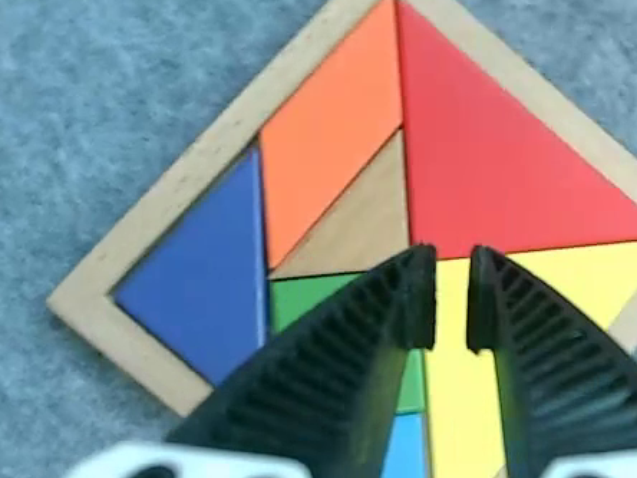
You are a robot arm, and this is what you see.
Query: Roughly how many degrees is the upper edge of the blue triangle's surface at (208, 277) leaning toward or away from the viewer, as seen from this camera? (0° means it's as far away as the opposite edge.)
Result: toward the viewer by 6 degrees
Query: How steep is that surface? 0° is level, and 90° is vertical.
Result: 3 degrees
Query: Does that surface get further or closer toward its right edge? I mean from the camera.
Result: closer
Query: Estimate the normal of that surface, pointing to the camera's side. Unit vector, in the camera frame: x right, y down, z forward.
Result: [-0.12, 0.05, -0.99]
